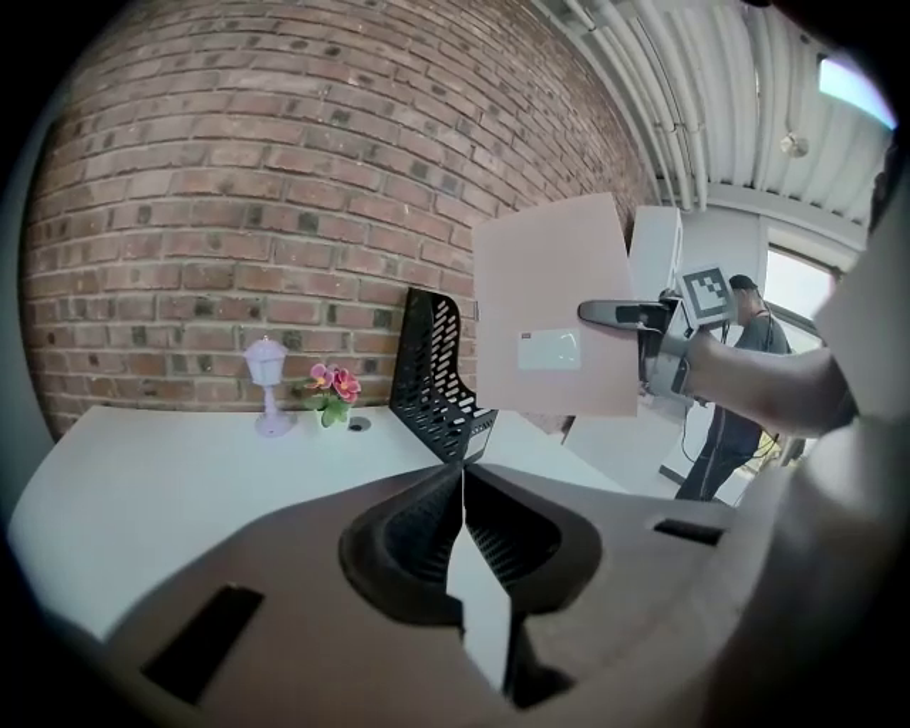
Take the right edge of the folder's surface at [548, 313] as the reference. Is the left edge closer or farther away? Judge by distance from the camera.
Farther away
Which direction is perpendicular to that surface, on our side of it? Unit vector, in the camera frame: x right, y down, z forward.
[-0.59, 0.01, -0.81]
